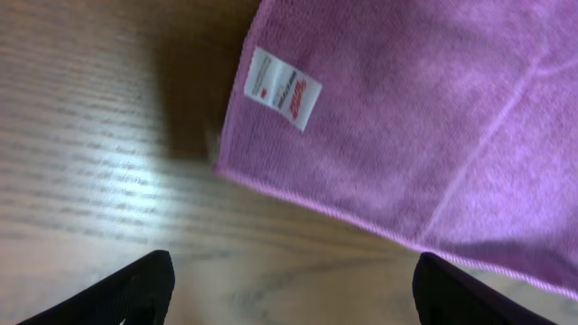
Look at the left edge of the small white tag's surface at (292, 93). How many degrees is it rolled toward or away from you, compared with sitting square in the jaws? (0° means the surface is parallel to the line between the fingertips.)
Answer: Toward me by 8 degrees
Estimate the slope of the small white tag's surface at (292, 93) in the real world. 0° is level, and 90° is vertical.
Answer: 7 degrees
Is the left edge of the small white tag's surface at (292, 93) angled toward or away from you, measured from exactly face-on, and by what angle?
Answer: Toward me by 8 degrees
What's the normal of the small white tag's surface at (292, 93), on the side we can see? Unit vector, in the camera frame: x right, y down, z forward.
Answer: (0.13, 0.32, -0.94)
